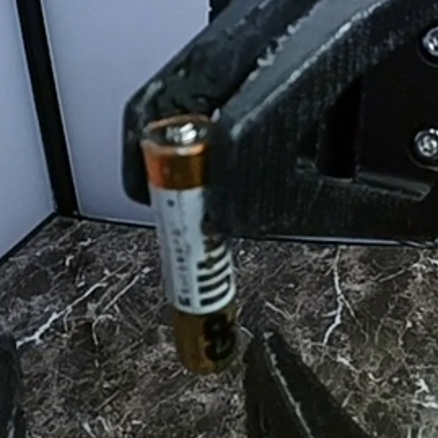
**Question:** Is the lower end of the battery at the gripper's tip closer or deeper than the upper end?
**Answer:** deeper

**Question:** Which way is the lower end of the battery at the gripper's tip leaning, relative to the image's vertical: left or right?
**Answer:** right

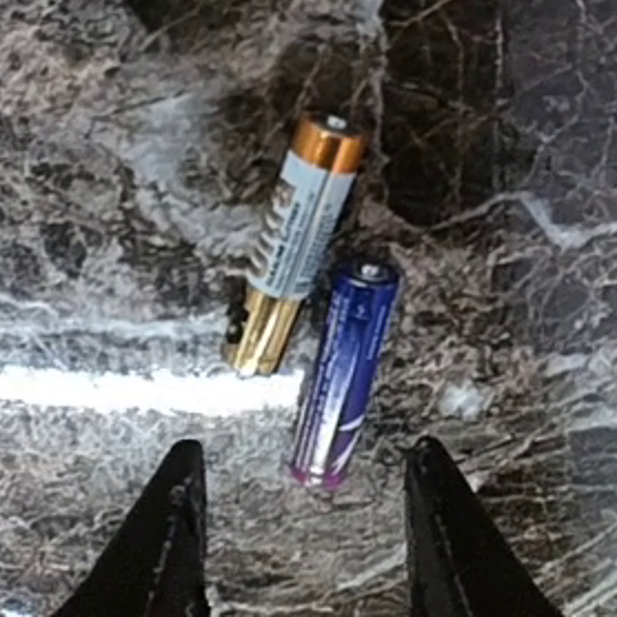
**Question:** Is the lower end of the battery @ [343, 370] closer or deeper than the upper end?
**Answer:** deeper

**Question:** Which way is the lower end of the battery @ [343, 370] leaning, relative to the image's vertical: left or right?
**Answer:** left

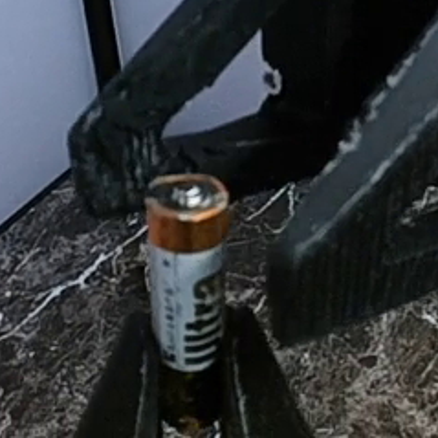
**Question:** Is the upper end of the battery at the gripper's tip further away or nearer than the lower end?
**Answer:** nearer

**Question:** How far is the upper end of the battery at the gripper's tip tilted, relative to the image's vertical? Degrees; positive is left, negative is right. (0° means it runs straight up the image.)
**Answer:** 0

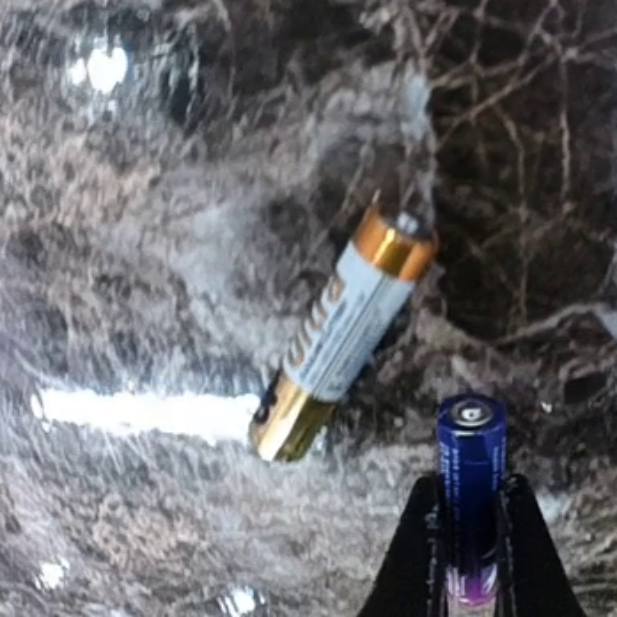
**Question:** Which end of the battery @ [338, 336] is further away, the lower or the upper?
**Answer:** the lower end

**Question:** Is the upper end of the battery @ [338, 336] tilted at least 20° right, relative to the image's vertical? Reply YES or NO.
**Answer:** YES

